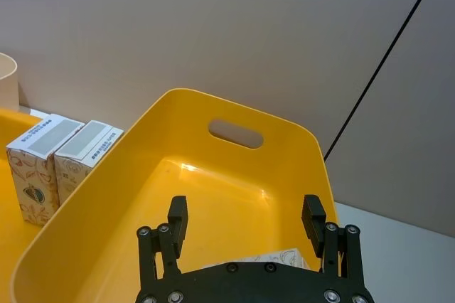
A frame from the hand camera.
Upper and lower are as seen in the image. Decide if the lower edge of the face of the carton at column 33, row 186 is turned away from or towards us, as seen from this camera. away
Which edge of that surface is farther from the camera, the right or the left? left
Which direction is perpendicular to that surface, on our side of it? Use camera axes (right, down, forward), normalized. x=-0.14, y=0.57, z=-0.81
